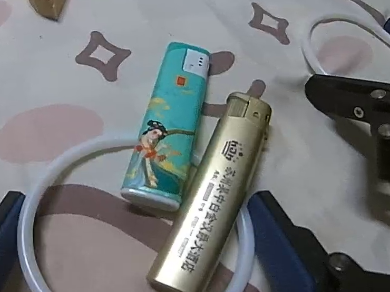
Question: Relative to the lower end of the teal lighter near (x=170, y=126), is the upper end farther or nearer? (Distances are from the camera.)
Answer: farther

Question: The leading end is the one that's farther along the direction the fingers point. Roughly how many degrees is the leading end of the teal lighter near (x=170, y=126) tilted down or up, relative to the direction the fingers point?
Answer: 36 deg up

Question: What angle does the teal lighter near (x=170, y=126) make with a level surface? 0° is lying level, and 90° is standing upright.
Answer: 2 deg

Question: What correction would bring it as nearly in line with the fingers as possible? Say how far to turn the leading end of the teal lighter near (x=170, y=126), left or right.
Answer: turn it 19 deg left

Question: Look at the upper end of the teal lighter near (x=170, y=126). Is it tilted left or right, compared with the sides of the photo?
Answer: right

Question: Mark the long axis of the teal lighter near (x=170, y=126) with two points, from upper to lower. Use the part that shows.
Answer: (x=190, y=45) and (x=148, y=208)

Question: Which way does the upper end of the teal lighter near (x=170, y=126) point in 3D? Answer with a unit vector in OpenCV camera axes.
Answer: (0.16, -0.82, 0.56)

